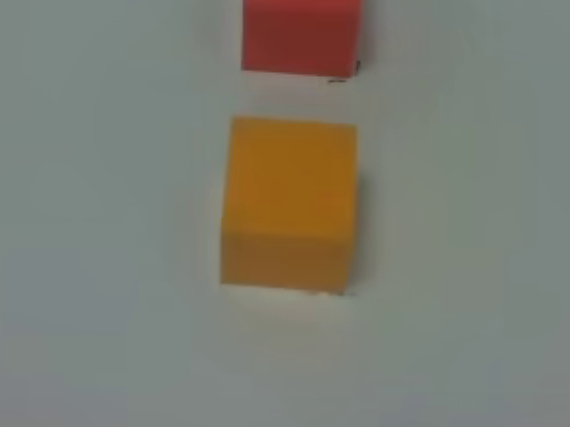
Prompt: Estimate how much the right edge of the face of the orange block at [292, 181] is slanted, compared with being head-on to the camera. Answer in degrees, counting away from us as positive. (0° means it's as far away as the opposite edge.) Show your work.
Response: Normal (right, down, forward): (0.06, -0.42, -0.91)
Result: 4

